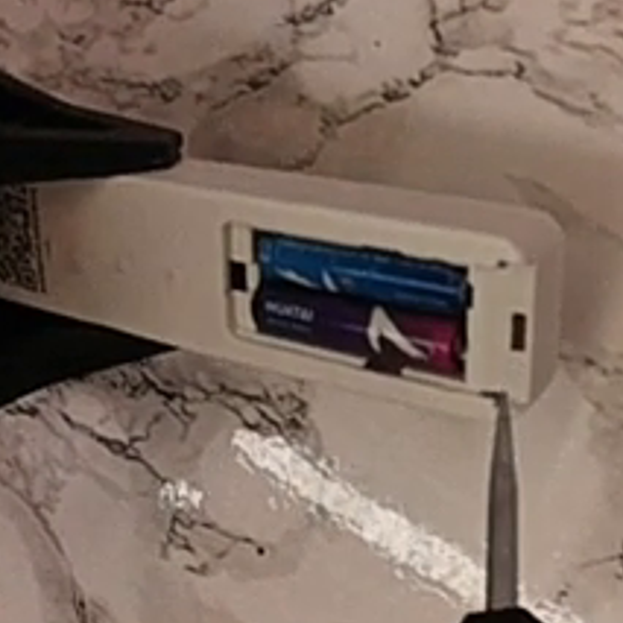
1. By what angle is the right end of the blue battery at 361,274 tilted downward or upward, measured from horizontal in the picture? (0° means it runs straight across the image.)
downward by 11 degrees
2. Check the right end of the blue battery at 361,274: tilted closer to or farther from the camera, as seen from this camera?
closer to the camera
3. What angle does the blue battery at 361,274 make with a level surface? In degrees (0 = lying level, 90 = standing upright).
6 degrees
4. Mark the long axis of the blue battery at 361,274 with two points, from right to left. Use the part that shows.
470,295 and 252,253
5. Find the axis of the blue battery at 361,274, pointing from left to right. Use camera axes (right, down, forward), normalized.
[0.86, 0.19, -0.47]
